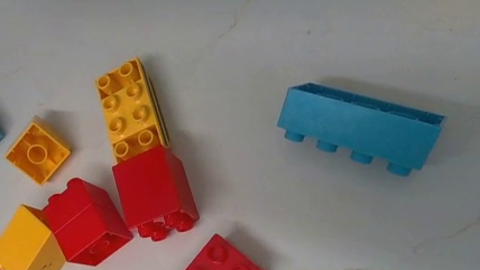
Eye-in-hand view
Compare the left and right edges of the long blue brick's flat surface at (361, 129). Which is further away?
the left edge
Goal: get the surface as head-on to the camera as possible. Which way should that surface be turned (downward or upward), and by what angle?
turn it upward by 7 deg
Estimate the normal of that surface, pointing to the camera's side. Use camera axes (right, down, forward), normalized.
x=-0.40, y=0.12, z=-0.91
